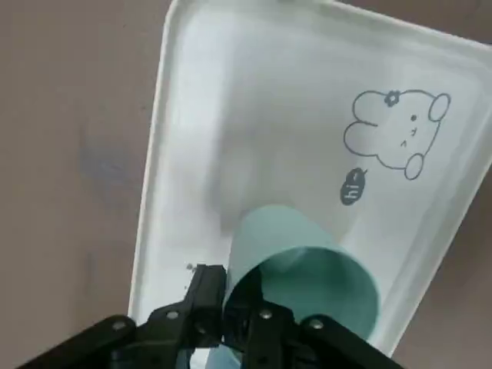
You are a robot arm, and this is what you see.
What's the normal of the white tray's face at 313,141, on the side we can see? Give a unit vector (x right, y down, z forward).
x=0.03, y=0.32, z=-0.95
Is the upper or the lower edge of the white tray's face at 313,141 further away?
Lower
